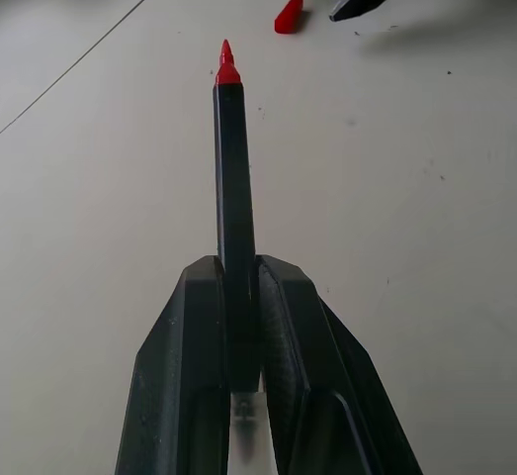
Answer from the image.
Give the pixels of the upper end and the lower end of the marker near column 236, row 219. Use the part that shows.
column 223, row 40 and column 248, row 391
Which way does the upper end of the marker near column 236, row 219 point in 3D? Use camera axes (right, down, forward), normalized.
x=-0.08, y=-0.91, z=0.39
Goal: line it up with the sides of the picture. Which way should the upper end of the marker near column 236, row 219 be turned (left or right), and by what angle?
Turn it 4 deg right
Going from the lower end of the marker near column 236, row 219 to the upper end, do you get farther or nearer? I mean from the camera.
Farther
